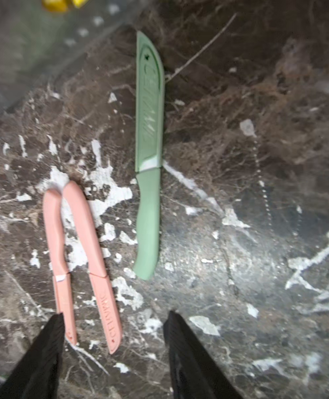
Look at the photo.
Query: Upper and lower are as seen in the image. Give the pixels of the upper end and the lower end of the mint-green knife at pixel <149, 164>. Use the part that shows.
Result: <151, 30> and <148, 279>
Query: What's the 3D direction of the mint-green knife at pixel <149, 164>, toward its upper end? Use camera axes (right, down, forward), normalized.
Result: x=0.03, y=-0.96, z=-0.28
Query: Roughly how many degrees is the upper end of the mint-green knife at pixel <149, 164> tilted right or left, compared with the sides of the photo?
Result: Right by 1 deg.
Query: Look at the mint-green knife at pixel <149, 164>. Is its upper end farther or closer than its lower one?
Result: Closer.
